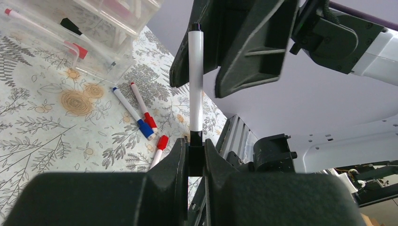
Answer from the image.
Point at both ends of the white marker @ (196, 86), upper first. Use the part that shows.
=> (195, 23) and (196, 145)
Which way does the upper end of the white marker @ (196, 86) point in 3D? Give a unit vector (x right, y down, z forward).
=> (-0.01, -0.99, -0.15)
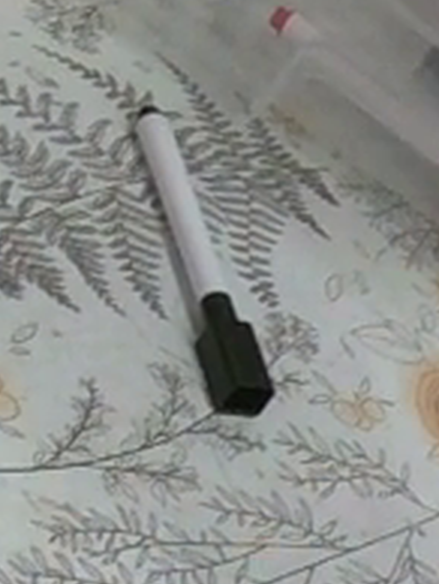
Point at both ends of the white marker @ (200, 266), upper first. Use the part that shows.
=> (146, 106) and (251, 414)
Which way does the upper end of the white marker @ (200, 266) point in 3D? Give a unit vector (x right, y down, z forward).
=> (-0.24, -0.73, 0.64)
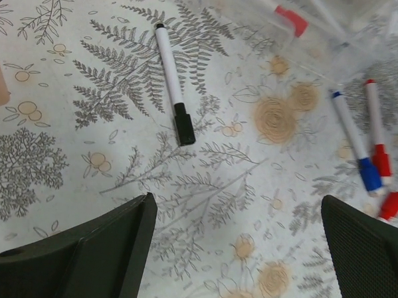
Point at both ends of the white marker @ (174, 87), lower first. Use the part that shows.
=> (188, 144) and (159, 23)
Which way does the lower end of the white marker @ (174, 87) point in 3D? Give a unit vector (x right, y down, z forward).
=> (0.23, 0.95, -0.22)
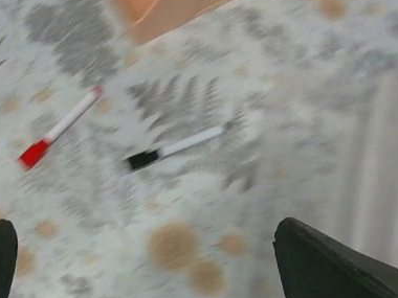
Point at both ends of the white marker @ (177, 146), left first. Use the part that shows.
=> (127, 165) and (227, 127)
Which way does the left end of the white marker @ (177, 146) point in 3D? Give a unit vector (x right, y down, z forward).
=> (-0.90, 0.35, -0.25)
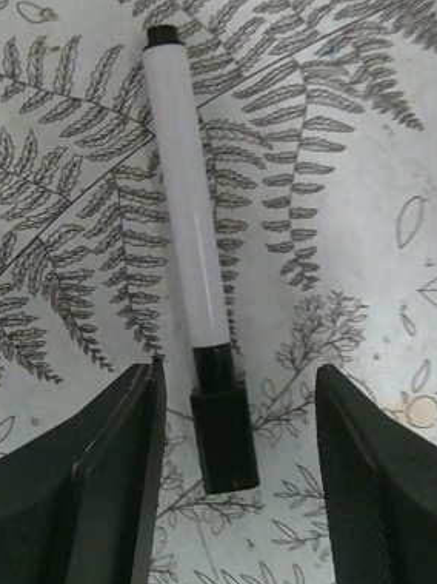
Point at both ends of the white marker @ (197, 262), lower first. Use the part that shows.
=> (233, 491) and (160, 26)
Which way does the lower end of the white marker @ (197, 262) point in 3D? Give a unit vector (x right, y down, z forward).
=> (0.15, 0.99, 0.06)
